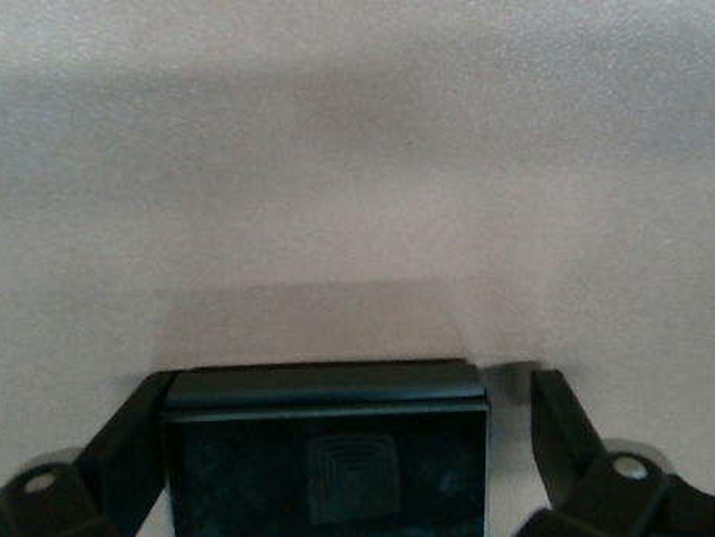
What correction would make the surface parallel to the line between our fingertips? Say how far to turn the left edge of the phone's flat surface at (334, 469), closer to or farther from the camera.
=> Turn it 2° farther from the camera
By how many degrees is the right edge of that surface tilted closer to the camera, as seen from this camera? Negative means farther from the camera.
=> 3
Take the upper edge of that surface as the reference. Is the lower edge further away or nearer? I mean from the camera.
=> Further away
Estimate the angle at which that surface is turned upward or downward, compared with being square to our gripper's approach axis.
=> 2° down
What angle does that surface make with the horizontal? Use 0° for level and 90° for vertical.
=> 2°
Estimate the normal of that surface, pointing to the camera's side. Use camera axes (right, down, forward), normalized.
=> [-0.02, 0.31, -0.95]
